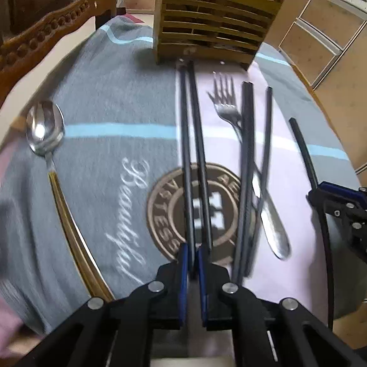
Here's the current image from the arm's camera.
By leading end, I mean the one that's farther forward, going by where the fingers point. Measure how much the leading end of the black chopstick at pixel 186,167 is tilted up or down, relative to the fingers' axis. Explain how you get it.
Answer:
Ends: upper 181,64; lower 192,272
Axis, lower to upper (right, down, forward): [-0.04, -0.88, 0.47]
Fingers: [0.03, -0.18, 0.98]
Result: up by 52°
